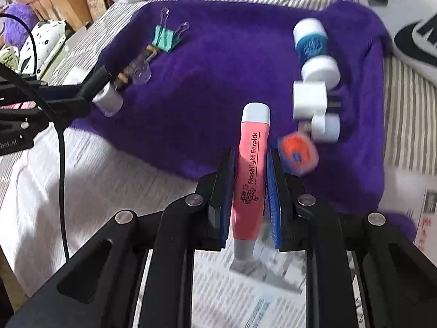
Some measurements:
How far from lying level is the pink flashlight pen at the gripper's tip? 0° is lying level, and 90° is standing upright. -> 6°
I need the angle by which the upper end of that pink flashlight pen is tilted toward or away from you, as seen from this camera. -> away by 7°
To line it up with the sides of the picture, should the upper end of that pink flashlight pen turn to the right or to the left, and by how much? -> turn it left by 5°
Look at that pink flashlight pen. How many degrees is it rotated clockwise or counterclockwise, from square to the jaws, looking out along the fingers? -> CW by 7°
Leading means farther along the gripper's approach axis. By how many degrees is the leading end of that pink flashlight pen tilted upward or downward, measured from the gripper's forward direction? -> up by 47°
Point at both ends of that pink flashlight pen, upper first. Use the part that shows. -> <257, 102> and <242, 260>
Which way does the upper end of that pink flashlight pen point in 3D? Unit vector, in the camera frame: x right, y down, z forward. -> x=0.14, y=-0.97, z=0.18
